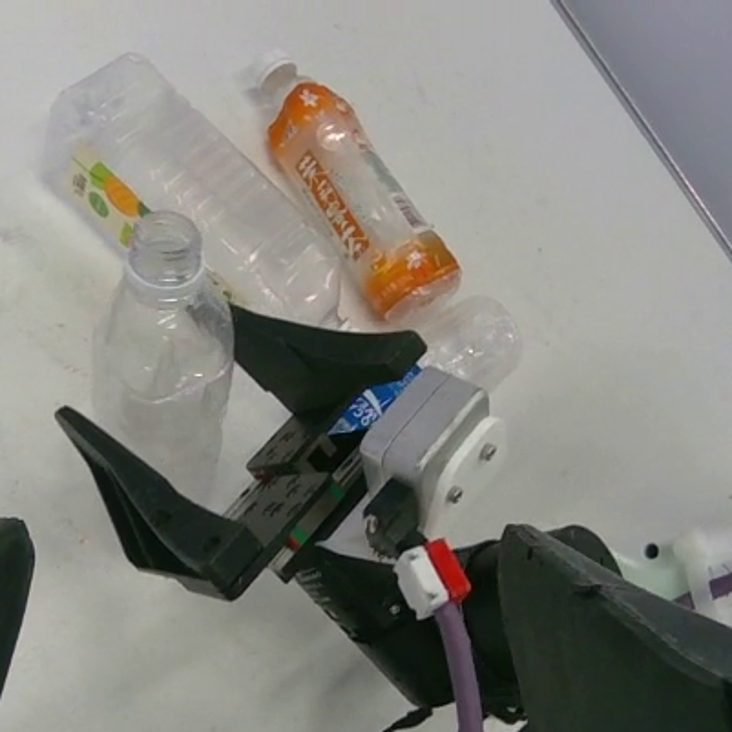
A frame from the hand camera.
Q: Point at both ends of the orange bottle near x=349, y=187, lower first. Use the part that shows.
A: x=428, y=308 and x=265, y=57
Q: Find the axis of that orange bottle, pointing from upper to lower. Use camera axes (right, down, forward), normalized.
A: (0.53, 0.84, -0.16)
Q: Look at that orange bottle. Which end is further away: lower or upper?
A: the upper end
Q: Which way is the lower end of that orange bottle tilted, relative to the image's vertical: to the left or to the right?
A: to the right
